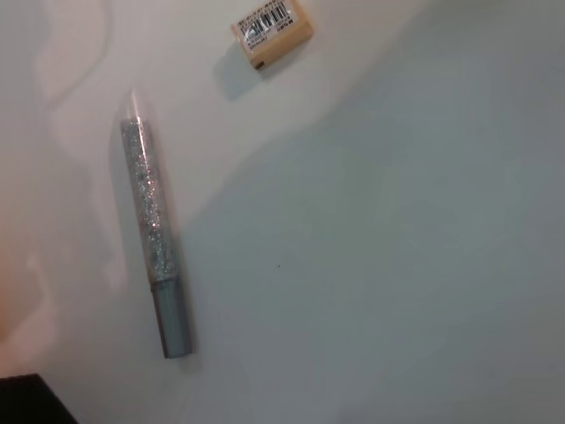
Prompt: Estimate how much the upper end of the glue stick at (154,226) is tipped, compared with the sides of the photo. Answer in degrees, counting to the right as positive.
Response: -11

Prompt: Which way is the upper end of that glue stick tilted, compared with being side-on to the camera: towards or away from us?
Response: away from us

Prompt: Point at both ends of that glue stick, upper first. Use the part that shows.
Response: (128,93) and (179,357)

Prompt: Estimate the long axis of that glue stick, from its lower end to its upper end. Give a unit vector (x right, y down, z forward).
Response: x=-0.24, y=-0.94, z=0.26

